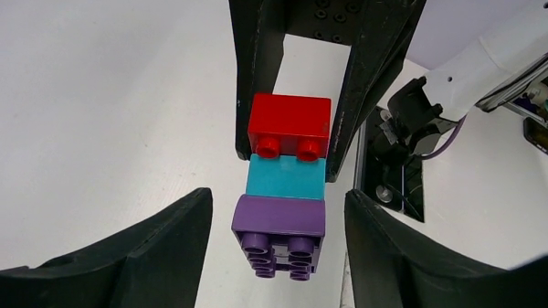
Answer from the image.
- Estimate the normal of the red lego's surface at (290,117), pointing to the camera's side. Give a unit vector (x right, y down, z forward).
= (-0.04, -0.48, -0.88)
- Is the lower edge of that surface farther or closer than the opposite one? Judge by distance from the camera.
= closer
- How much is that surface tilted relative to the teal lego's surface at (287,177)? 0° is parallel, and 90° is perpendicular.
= 8 deg
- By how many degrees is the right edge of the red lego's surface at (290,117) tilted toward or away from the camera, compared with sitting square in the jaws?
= 0 deg
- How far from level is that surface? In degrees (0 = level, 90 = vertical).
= 23 deg
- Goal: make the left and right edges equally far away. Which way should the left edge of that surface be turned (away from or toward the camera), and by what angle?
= 0 deg
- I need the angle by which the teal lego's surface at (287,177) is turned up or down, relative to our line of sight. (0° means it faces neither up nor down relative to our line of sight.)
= up by 18 deg
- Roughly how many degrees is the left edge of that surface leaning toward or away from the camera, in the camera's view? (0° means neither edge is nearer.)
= away by 4 deg
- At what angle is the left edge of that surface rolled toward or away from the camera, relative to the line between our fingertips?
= away by 4 deg
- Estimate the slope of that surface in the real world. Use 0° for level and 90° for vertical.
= 28 deg
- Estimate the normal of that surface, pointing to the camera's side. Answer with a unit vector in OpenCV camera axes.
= (-0.10, -0.36, -0.93)
